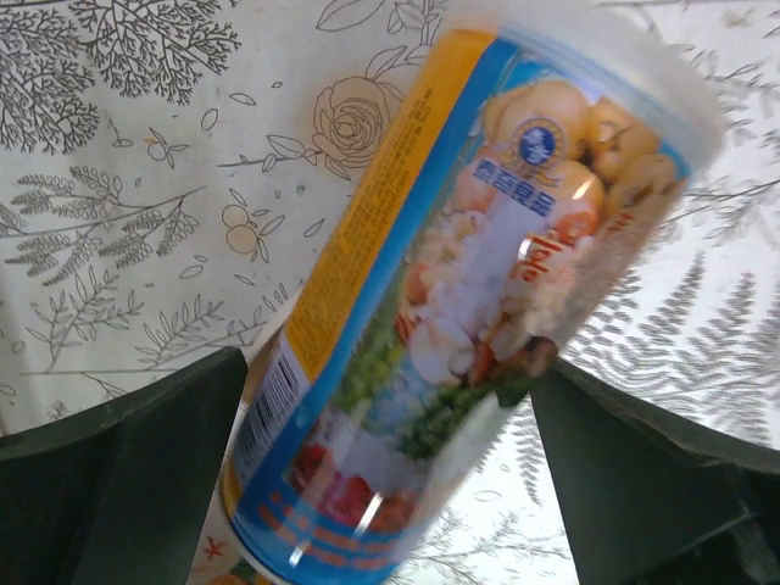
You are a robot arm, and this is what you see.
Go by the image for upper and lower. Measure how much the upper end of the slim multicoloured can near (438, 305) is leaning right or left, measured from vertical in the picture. right by 32 deg
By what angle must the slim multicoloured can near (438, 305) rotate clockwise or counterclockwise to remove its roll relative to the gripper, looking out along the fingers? turn it counterclockwise by 33 deg
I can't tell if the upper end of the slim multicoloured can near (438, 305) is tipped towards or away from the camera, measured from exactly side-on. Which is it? towards
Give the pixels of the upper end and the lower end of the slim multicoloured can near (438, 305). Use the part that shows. (619, 18) and (266, 577)
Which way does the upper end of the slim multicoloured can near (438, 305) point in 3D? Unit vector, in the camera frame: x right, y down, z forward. [0.49, -0.83, -0.28]
